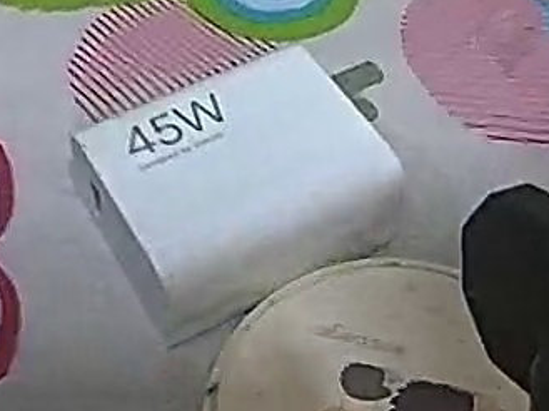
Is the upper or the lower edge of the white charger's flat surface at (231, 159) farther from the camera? Upper.
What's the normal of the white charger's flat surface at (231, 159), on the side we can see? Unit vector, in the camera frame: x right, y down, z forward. [0.04, -0.58, -0.81]
